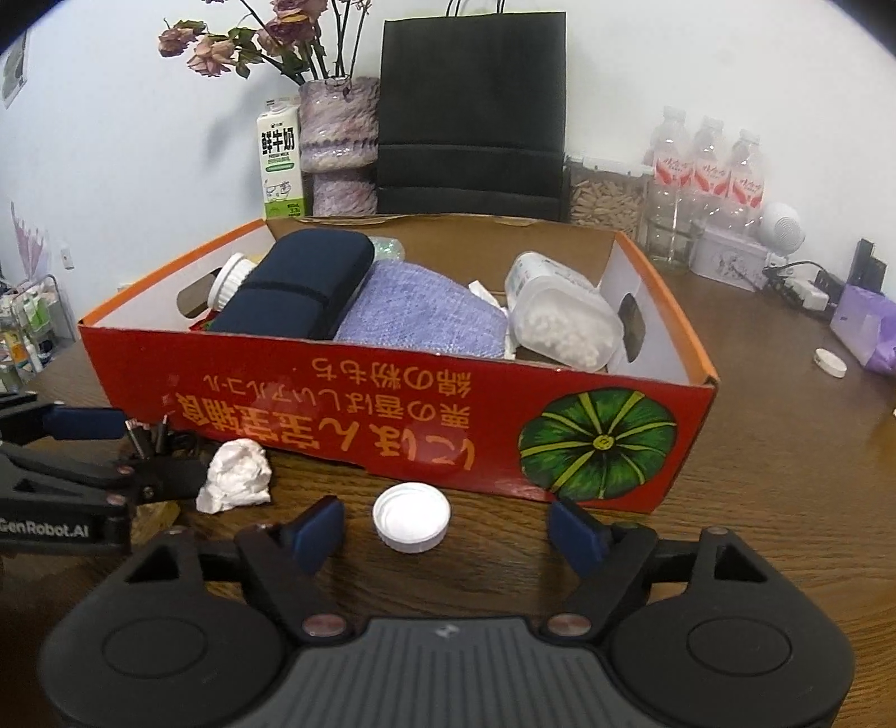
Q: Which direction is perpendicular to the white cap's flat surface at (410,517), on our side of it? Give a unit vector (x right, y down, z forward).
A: x=-0.01, y=-0.75, z=-0.66
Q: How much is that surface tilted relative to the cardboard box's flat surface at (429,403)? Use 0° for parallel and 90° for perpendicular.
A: 83°
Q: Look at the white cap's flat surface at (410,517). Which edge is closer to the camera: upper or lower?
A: lower
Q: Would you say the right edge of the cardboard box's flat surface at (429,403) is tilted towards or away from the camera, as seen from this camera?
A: towards
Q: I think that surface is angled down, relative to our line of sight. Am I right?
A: yes
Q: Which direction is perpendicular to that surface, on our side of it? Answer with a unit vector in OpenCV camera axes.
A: x=-0.20, y=0.55, z=-0.81
